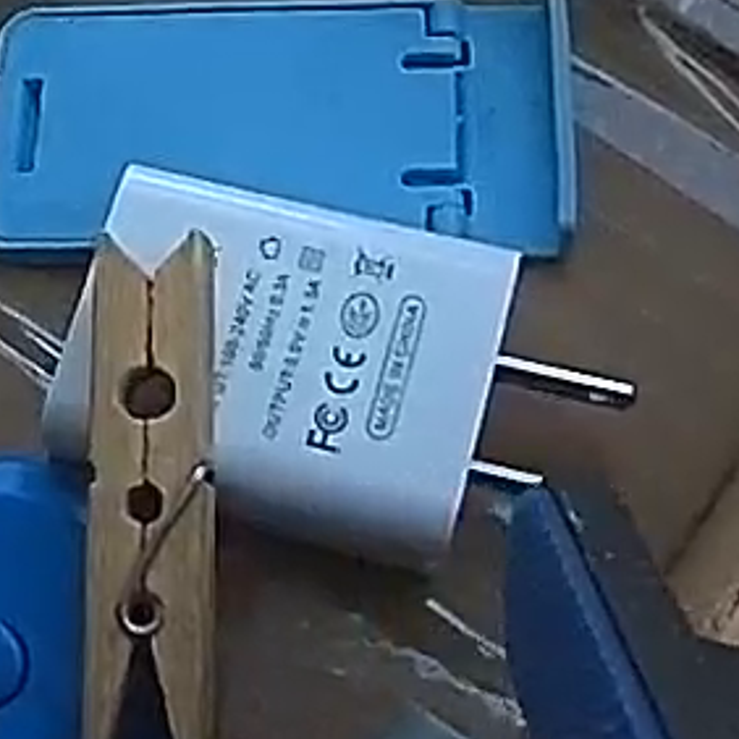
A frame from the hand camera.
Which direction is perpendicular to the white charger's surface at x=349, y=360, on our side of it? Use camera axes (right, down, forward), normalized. x=0.00, y=-0.30, z=-0.95
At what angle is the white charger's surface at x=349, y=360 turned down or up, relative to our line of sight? up by 18°
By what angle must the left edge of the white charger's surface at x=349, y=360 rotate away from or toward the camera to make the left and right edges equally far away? turn it toward the camera by 1°
